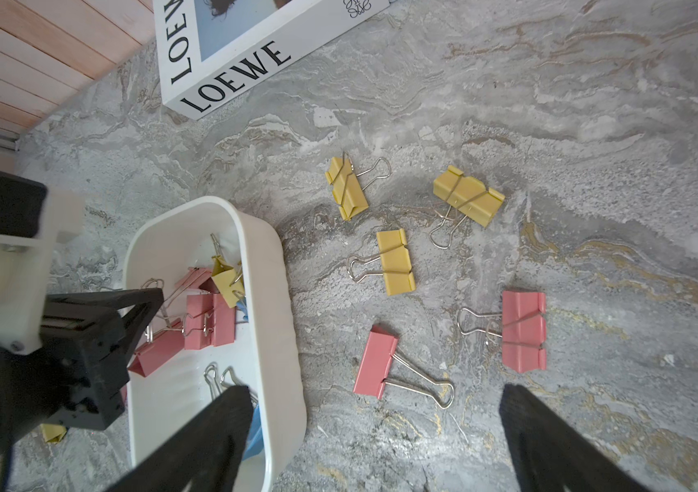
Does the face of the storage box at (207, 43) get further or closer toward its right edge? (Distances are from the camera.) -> closer
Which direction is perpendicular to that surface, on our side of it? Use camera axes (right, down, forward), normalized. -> (-0.44, -0.06, -0.90)
